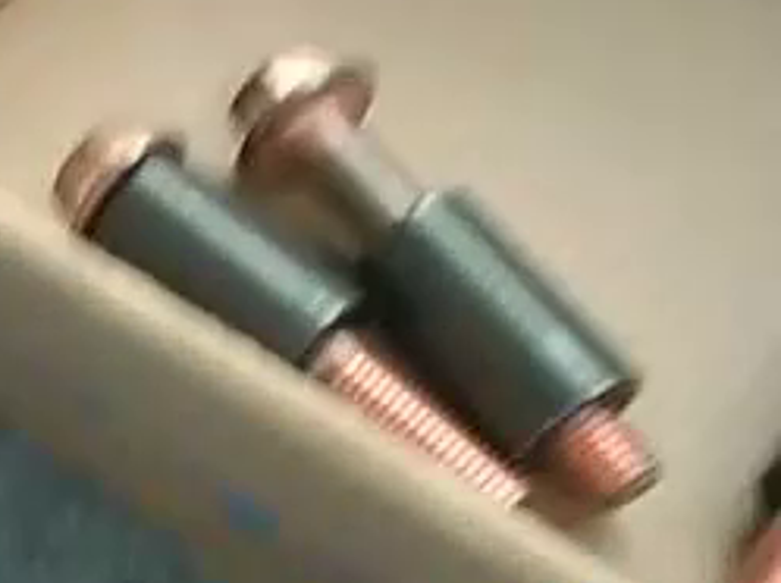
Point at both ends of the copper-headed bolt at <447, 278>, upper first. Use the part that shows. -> <257, 68> and <641, 493>
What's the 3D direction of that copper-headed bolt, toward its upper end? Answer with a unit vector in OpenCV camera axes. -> x=-0.60, y=-0.70, z=0.39
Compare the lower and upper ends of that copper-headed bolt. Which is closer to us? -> the lower end
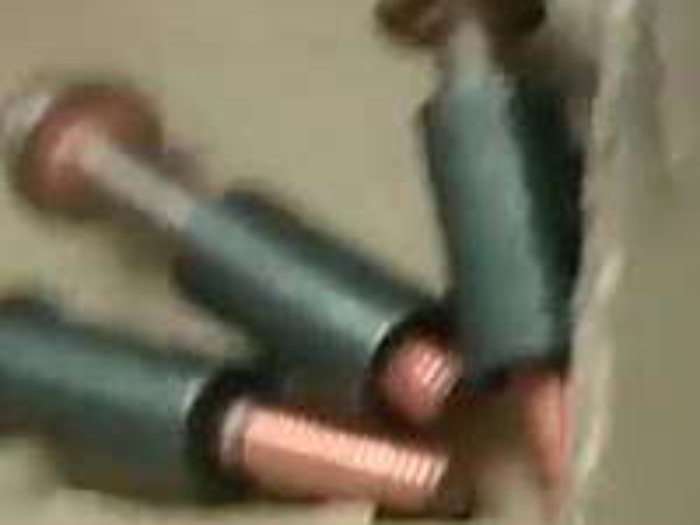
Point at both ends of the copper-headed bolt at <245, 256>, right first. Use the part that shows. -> <455, 398> and <11, 94>
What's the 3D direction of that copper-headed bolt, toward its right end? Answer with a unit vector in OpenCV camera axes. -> x=0.61, y=0.44, z=-0.66
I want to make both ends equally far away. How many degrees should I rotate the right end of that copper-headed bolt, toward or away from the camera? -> turn it away from the camera by 45 degrees
